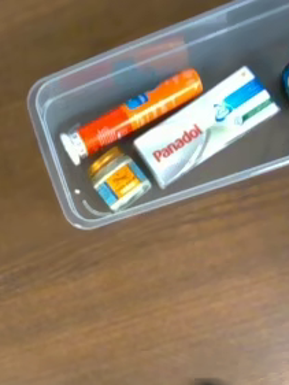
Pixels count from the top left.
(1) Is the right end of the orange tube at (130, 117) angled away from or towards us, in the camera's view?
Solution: away from us
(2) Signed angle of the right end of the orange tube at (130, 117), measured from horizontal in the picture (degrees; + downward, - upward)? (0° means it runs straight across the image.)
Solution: -29
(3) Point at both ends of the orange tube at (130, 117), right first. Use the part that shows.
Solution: (199, 78) and (67, 152)
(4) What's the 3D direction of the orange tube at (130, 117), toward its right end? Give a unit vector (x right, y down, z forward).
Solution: x=0.86, y=-0.47, z=0.21
